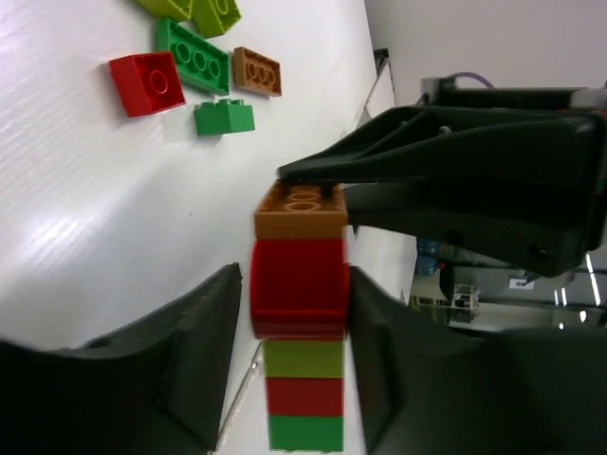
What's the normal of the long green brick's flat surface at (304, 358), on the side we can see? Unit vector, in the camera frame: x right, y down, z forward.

x=-0.07, y=0.28, z=-0.96

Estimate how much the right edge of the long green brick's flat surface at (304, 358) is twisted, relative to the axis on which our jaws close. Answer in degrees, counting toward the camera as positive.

4

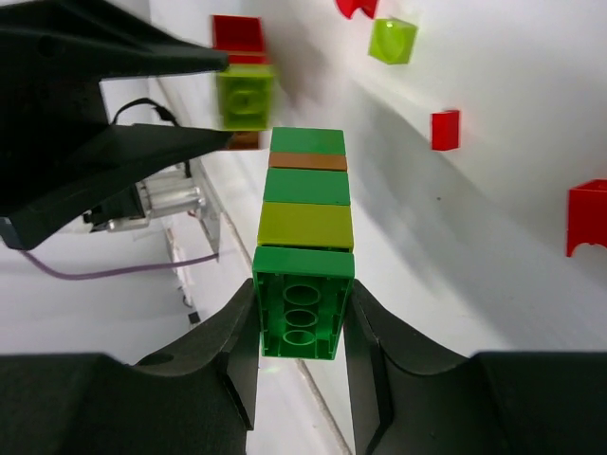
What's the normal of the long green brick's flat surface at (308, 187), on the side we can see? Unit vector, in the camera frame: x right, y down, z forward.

x=0.02, y=-0.68, z=-0.73

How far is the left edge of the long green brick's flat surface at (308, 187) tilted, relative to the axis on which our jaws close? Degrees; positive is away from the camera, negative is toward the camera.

-2

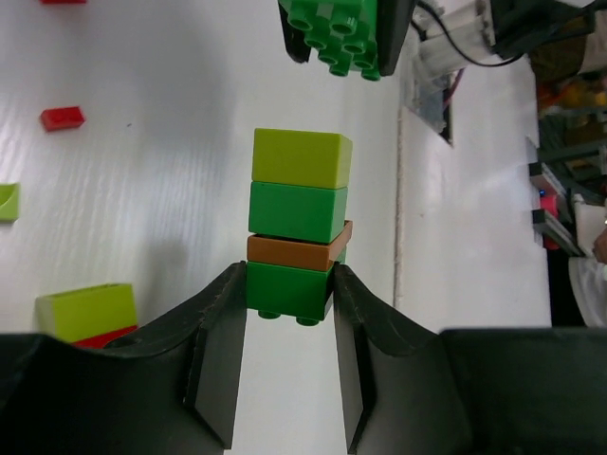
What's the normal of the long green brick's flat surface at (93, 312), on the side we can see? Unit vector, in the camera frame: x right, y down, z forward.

x=0.69, y=-0.12, z=-0.71

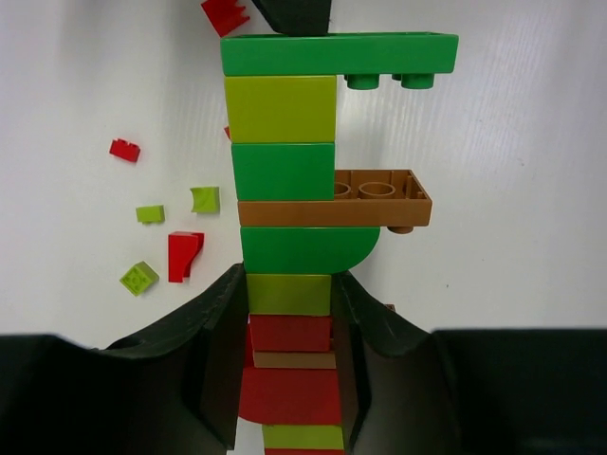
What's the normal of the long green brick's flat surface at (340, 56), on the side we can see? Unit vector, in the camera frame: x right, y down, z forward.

x=-0.06, y=0.47, z=-0.88

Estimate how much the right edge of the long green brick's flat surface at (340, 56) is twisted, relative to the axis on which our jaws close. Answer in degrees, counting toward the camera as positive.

3

